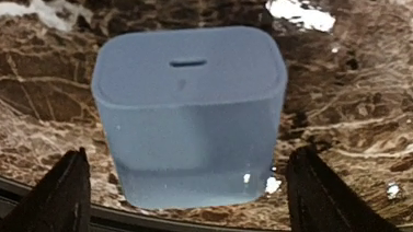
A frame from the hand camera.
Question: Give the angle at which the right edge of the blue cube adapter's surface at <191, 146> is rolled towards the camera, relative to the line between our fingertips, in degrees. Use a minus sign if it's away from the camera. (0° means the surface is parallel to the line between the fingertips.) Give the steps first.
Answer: Normal (right, down, forward): (0.08, 0.71, -0.70)
Line between the fingertips: (1.00, -0.02, 0.04)
Result: -2

